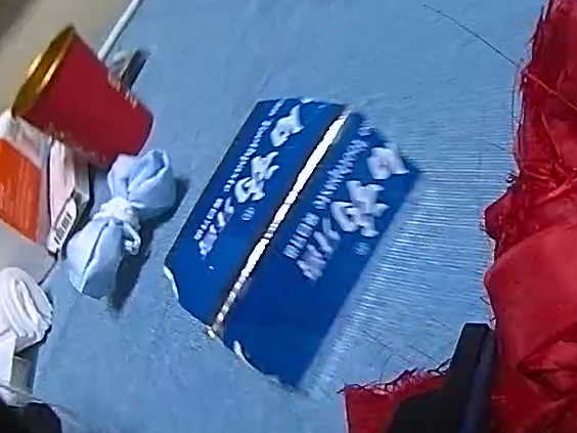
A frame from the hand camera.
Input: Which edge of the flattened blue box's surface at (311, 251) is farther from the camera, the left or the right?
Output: right
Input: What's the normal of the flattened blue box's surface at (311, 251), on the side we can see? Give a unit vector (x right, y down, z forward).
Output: (0.31, 0.10, -0.94)
